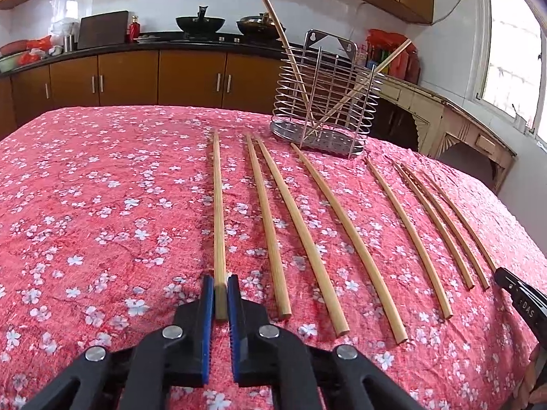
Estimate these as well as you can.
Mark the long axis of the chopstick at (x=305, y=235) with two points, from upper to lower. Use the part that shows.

(x=257, y=138) and (x=343, y=335)

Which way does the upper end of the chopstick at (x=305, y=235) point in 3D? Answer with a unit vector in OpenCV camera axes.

[-0.23, -0.59, 0.77]

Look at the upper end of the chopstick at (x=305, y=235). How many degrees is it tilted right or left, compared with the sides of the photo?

24 degrees left

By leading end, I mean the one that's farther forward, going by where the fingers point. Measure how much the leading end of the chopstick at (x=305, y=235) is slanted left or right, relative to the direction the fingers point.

4 degrees left

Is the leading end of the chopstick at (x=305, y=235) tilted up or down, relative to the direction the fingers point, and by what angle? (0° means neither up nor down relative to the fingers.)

25 degrees up

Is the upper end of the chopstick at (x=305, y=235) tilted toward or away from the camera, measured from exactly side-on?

away from the camera

